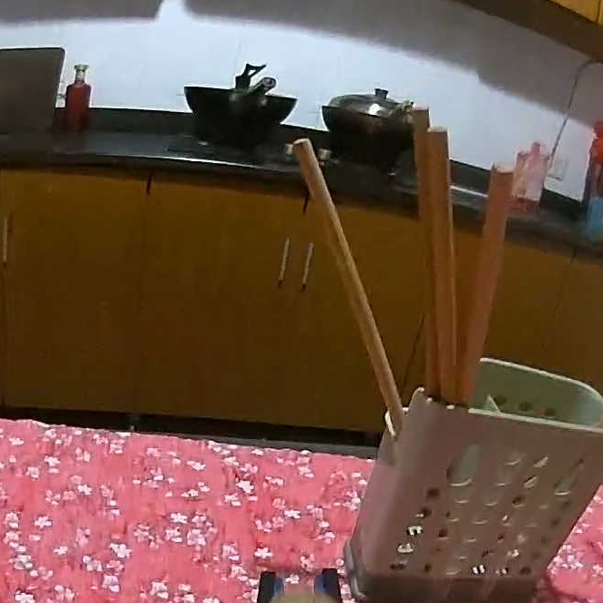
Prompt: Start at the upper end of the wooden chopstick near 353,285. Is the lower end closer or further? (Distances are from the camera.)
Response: Further.

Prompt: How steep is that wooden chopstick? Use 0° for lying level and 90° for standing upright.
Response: 59 degrees.

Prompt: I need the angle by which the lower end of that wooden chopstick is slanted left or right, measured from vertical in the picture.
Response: 19 degrees right.

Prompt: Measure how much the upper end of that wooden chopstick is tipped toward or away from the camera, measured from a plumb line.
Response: 7 degrees toward.

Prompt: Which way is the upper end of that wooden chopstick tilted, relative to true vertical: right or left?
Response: Left.

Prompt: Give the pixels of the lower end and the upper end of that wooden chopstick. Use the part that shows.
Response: 402,432 and 299,139

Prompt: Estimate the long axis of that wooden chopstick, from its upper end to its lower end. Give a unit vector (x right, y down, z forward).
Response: x=0.35, y=0.88, z=0.31

